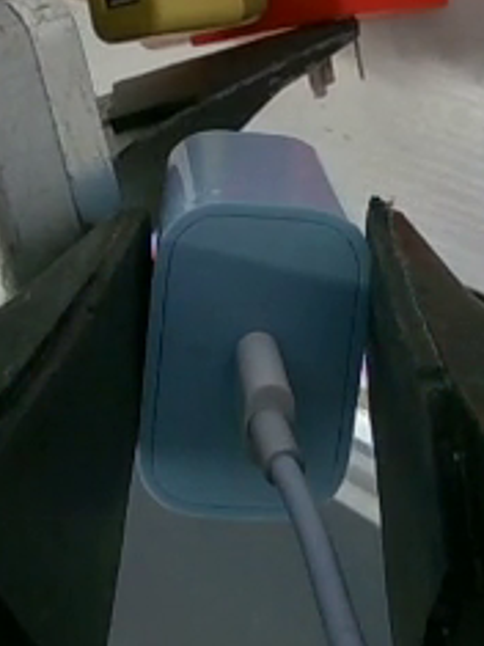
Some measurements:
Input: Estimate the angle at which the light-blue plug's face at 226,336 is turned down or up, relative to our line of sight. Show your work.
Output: Normal (right, down, forward): [0.07, 0.32, -0.94]
Result: 19 deg down.
